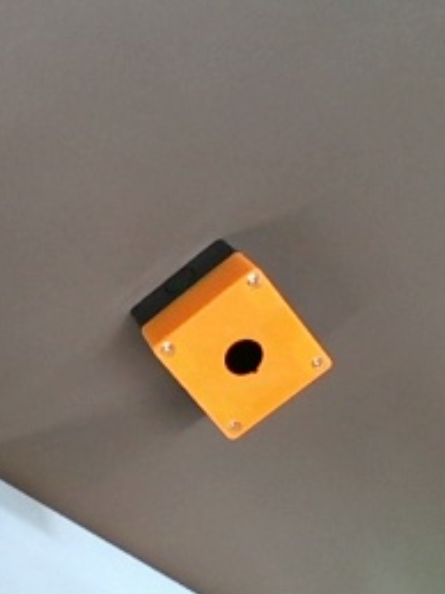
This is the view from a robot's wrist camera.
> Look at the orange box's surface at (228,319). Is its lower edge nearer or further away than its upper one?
Further away
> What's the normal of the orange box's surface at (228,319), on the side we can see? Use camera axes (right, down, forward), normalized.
[0.30, 0.31, -0.90]
